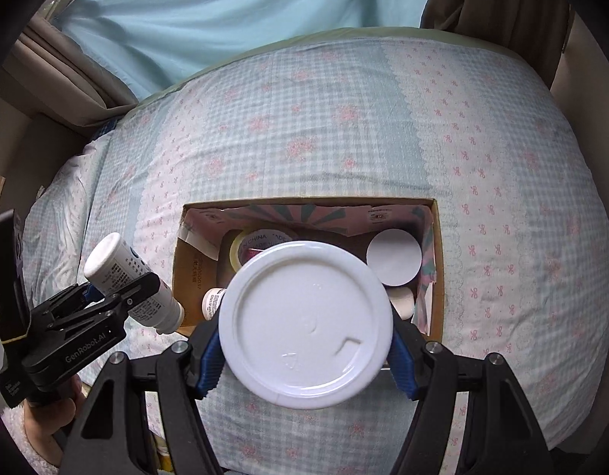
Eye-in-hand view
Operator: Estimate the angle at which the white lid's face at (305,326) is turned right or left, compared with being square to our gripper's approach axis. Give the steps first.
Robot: Normal (right, down, forward): (-0.06, -0.39, -0.92)
Fingers: (0.00, -0.24, 0.97)
Result: 4 deg left
